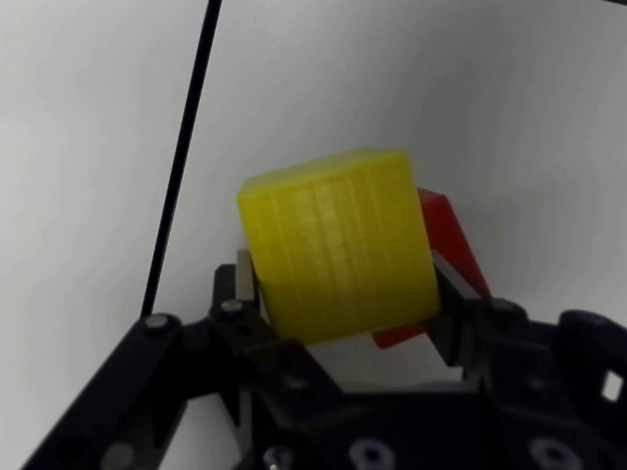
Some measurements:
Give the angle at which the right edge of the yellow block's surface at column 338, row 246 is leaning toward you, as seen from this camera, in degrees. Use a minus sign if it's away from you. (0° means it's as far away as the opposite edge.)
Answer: -10
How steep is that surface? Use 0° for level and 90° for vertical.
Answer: 4 degrees
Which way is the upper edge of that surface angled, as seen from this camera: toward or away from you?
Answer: toward me
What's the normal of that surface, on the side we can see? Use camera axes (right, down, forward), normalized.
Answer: (0.11, 0.17, -0.98)
